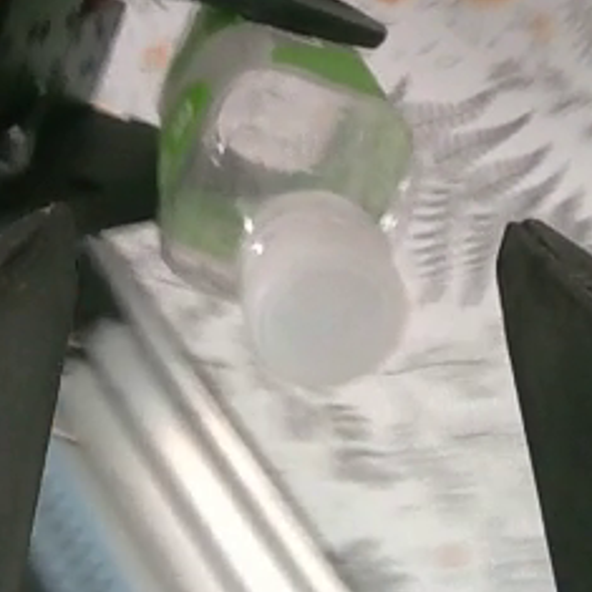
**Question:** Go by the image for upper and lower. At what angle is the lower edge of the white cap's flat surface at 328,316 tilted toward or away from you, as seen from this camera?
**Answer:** 31° away from me

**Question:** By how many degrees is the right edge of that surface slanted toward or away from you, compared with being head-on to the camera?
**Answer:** 6° away from me

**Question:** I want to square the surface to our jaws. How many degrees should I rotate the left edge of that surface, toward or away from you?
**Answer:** turn it 4° away from me

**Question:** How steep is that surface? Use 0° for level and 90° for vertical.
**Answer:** 47°

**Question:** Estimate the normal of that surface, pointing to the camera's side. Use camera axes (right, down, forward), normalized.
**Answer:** x=0.06, y=0.50, z=-0.86

